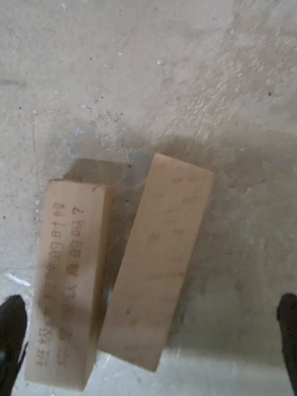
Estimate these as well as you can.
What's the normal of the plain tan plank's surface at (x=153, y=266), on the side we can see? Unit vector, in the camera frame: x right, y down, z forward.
x=-0.14, y=0.10, z=-0.99

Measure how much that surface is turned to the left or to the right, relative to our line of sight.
7° to the left

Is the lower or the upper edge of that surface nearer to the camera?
the upper edge

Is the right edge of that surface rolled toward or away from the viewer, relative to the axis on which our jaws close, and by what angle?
8° toward the viewer

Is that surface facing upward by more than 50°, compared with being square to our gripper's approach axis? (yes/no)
no

